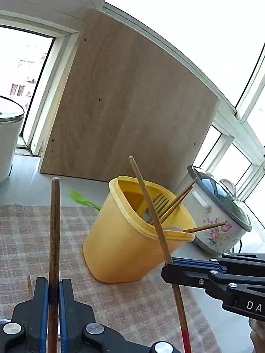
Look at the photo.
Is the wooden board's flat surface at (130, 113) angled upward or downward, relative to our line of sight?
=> Down.
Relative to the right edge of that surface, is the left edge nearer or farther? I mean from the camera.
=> Nearer.
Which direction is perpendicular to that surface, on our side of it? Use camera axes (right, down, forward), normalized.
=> (0.57, 0.47, -0.67)
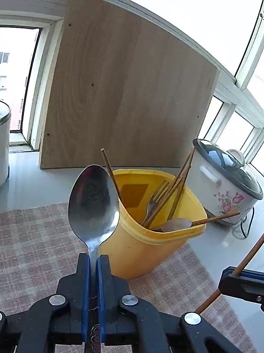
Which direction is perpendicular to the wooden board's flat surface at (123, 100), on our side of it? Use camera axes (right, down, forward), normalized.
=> (0.58, 0.50, -0.64)
